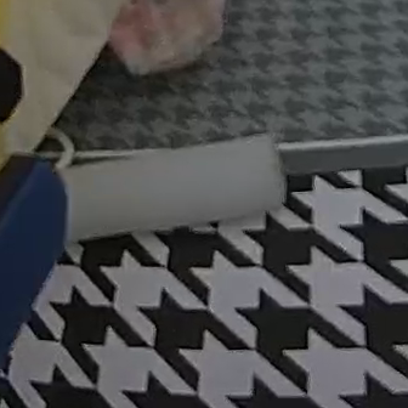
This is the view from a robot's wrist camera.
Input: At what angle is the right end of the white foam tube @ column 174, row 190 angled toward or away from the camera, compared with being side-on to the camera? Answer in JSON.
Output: {"direction": "toward", "degrees": 18}
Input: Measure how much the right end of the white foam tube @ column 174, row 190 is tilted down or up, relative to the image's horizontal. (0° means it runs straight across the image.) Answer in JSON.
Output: {"direction": "up", "degrees": 7}
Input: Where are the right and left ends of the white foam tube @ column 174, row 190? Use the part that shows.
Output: column 285, row 174 and column 63, row 202
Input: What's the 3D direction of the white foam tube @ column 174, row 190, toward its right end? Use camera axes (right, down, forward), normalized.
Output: x=0.96, y=-0.14, z=-0.26
